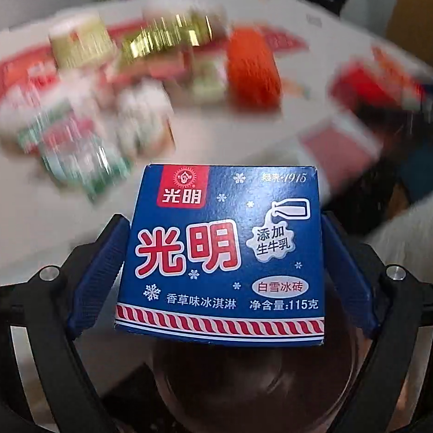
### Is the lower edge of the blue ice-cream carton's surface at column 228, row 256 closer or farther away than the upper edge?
Closer

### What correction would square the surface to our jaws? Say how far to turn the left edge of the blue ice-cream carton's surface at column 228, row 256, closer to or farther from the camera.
Turn it closer to the camera by 6 degrees

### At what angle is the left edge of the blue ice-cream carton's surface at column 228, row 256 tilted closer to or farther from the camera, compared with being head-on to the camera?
Farther by 4 degrees

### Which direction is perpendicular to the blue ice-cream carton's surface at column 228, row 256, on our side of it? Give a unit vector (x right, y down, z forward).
[-0.10, -0.41, -0.91]

